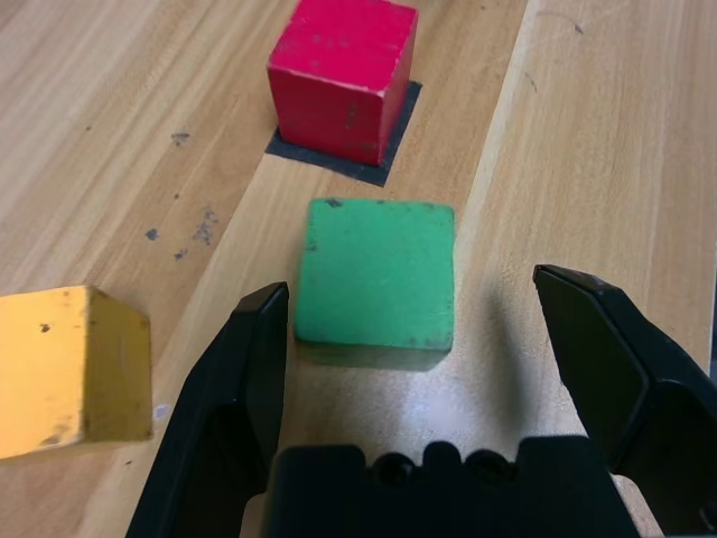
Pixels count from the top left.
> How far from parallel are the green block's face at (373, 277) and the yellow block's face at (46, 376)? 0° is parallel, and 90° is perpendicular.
3 degrees.
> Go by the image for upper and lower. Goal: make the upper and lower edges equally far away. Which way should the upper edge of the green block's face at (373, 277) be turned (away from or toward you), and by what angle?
Turn it toward me by 18 degrees.
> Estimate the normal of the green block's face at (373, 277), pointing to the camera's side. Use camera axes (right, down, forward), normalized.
(-0.02, -0.32, -0.95)
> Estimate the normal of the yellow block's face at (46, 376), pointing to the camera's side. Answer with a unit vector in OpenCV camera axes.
(0.03, -0.34, -0.94)
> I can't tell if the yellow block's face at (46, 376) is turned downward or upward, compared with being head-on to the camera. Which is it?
Up.
